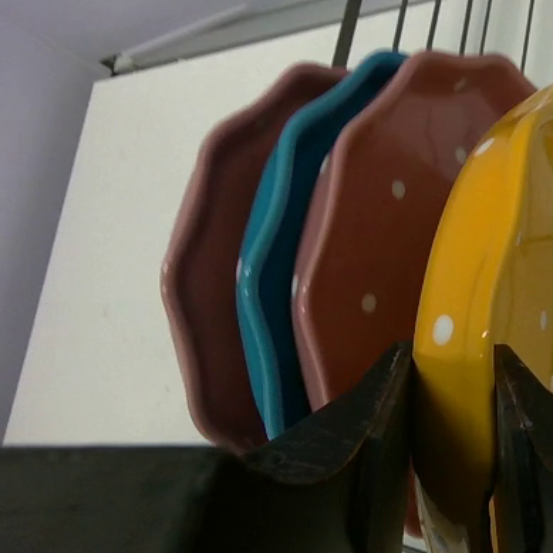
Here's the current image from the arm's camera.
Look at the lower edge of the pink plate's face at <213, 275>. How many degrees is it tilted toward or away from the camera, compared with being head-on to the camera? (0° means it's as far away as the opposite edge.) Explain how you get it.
Normal (right, down, forward): (0.35, -0.06, -0.93)
Result: Toward by 4 deg.
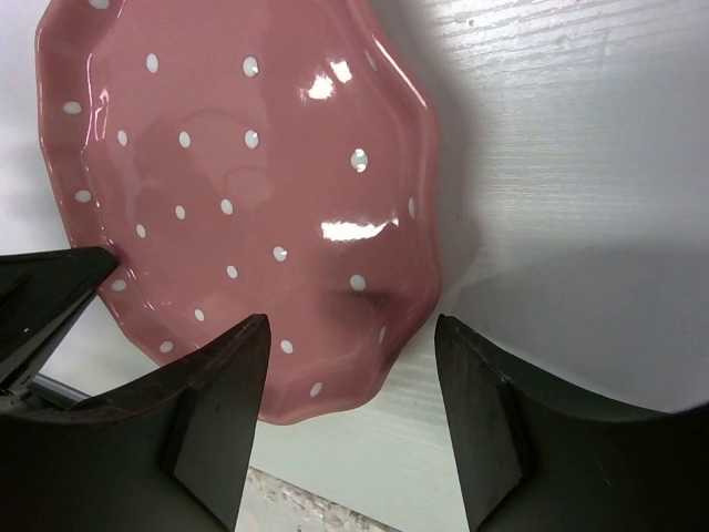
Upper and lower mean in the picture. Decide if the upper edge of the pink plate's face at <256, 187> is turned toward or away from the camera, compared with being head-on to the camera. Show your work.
Normal (right, down, forward): (-0.48, 0.32, -0.82)
Result: Toward.
